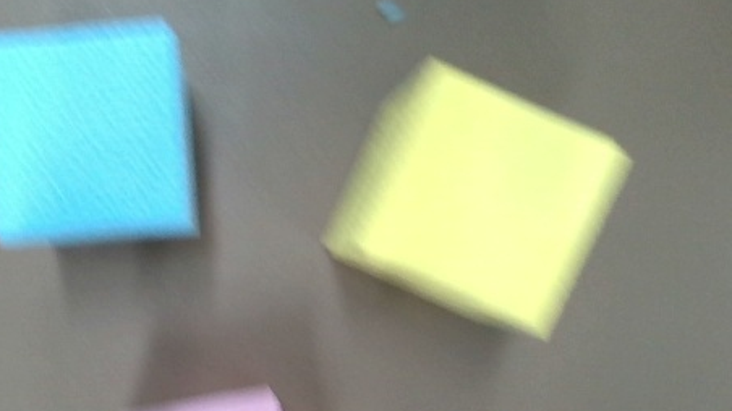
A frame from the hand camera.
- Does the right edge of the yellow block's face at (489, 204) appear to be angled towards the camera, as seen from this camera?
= no
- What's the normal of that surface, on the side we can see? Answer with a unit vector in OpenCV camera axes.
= [0.20, -0.07, -0.98]
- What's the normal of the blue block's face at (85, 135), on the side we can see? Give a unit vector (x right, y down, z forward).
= [0.21, -0.05, -0.98]
